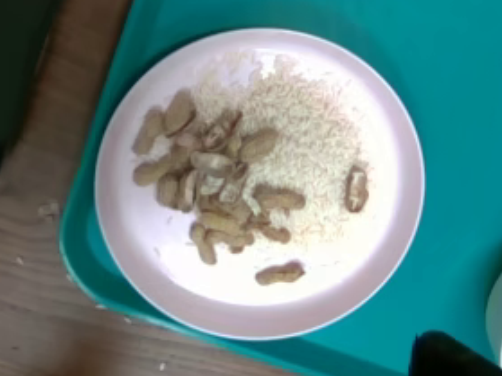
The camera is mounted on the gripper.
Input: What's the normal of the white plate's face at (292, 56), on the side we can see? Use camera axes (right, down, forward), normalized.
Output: (0.06, 0.33, -0.94)
